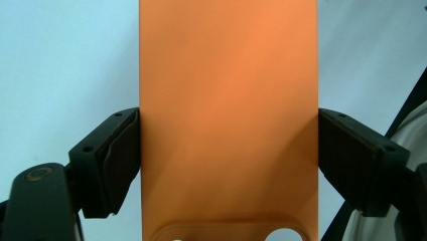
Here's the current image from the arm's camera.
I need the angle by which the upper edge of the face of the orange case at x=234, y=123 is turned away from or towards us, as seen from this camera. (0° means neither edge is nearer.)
towards by 2 degrees
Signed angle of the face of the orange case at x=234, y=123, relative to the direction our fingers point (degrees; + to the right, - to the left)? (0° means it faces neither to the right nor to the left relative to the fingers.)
3
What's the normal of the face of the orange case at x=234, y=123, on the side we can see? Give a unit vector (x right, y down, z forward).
[0.04, 0.02, -1.00]
